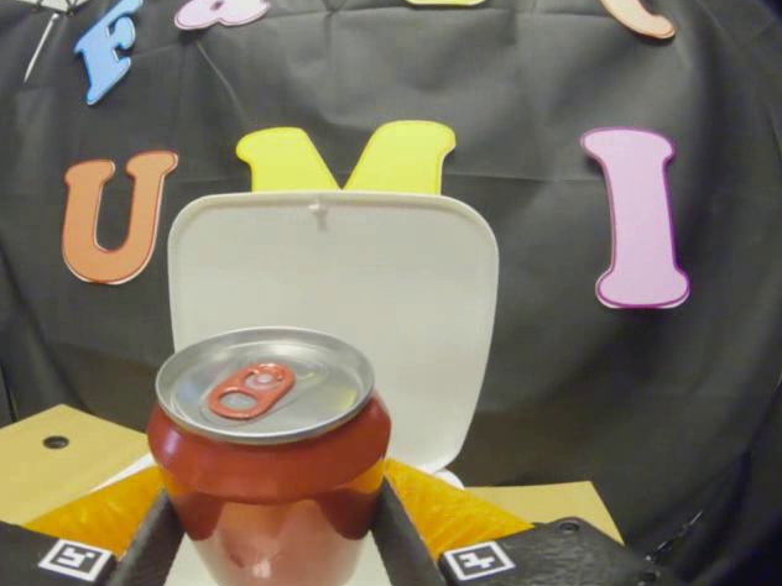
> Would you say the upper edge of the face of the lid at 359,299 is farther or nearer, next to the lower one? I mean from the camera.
Nearer
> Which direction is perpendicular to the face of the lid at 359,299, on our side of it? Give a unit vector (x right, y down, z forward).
(-0.06, 0.17, -0.98)
